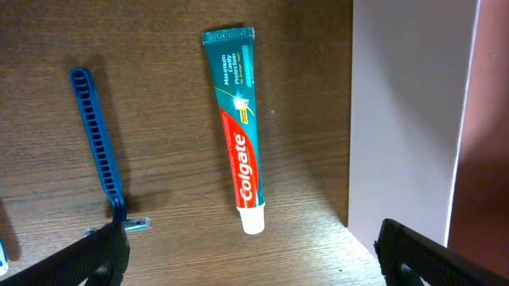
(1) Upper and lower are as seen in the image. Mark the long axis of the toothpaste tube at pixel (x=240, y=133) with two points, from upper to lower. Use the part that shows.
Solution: (x=225, y=29) and (x=254, y=234)
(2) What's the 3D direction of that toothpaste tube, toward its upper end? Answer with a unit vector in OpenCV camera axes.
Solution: x=-0.13, y=-0.98, z=-0.13
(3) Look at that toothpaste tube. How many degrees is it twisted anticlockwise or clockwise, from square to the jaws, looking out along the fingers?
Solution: Anticlockwise by 9 degrees.
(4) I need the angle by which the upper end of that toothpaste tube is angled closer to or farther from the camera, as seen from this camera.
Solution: Closer by 6 degrees.
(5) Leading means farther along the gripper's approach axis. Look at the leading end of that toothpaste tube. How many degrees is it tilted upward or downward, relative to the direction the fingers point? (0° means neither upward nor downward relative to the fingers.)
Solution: Up by 71 degrees.
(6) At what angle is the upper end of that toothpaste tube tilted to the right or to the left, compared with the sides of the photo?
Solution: Left by 8 degrees.
